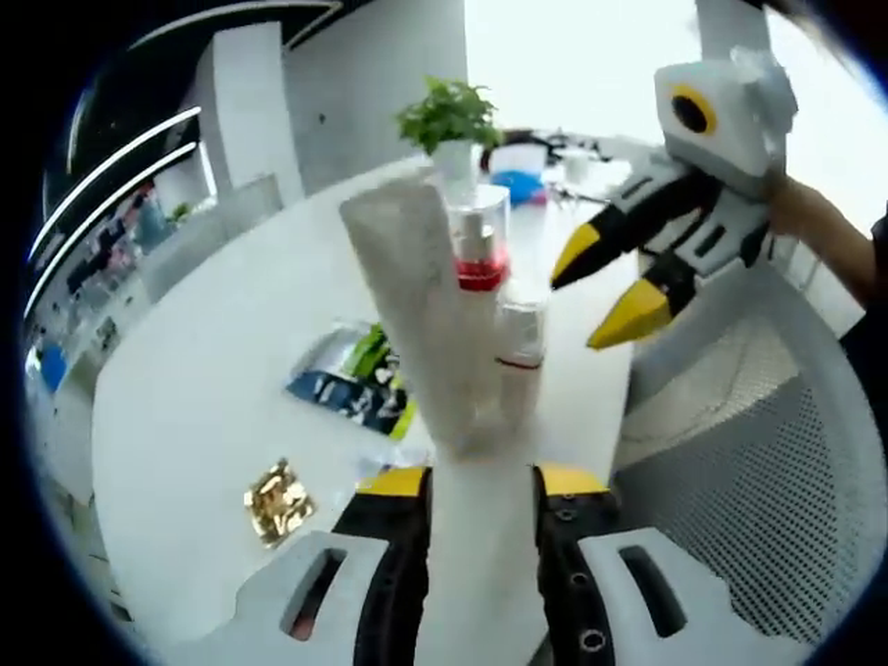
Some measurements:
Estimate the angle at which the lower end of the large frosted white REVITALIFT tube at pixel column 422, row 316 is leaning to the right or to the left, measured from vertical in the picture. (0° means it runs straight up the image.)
14° right
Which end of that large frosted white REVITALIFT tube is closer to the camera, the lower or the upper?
Upper
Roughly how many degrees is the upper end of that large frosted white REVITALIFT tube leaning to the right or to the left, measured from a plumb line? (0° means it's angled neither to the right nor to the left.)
2° left
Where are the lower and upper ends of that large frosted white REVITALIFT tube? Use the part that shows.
column 460, row 451 and column 390, row 181
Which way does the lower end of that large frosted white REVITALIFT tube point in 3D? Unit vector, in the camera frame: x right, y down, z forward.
x=0.17, y=0.76, z=0.63
